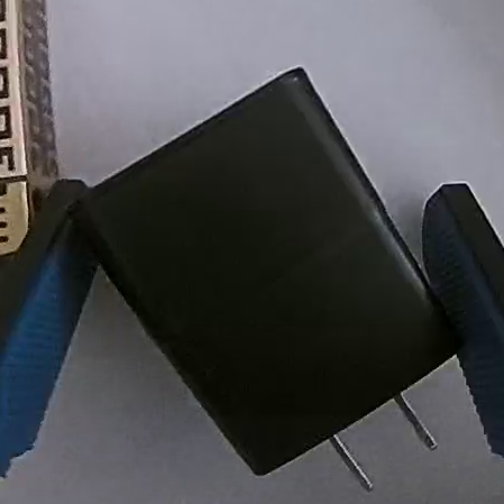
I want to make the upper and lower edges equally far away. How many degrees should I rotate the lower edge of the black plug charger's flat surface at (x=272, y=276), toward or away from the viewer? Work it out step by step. Normal (right, down, forward): (-0.04, 0.09, -1.00)
Result: turn it toward the viewer by 7 deg
